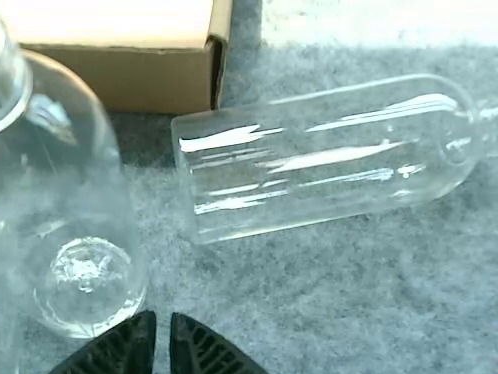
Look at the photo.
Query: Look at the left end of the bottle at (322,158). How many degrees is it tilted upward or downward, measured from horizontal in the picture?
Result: down by 13°
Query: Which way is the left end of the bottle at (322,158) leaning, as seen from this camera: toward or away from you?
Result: toward
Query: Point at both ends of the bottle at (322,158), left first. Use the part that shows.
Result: (180,189) and (496,119)
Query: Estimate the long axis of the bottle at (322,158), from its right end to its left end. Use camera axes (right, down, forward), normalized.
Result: [-0.96, 0.21, -0.17]
